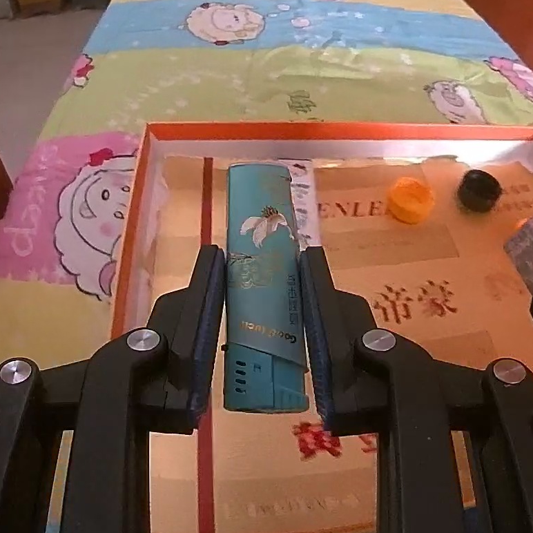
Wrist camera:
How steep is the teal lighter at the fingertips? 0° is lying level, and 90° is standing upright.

12 degrees

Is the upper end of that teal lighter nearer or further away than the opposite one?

further away

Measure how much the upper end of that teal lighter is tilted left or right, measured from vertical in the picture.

2 degrees left

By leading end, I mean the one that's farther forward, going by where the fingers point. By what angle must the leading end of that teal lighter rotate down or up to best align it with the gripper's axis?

turn it 39 degrees down

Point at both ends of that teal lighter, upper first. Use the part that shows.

(259, 162) and (268, 414)

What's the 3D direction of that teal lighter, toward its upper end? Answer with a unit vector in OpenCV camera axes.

x=-0.04, y=-0.94, z=0.34

